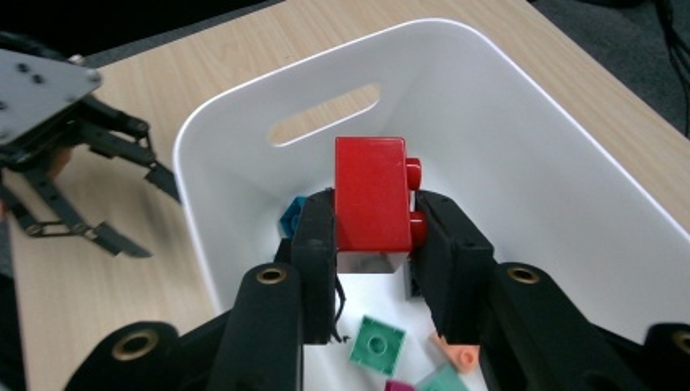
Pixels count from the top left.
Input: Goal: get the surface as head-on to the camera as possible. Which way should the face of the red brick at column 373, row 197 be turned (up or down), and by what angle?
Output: Turn it down by 17°
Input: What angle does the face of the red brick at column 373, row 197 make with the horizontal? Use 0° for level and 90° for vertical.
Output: 8°
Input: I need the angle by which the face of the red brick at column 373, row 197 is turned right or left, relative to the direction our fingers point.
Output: Left by 3°
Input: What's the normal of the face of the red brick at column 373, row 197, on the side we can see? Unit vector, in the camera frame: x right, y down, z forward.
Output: [-0.03, -0.30, -0.95]
